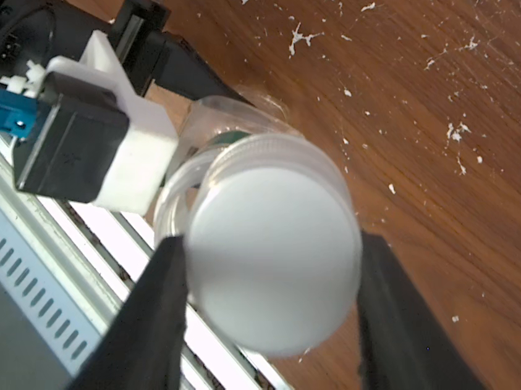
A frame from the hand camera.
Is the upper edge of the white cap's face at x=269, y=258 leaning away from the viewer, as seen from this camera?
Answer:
no
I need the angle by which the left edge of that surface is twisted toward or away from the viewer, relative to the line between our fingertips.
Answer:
0 deg
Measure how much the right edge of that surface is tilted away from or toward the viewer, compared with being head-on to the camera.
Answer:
1 deg away
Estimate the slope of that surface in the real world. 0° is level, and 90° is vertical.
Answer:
12 deg
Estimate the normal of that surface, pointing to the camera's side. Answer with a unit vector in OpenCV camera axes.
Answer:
[0.00, 0.41, -0.91]
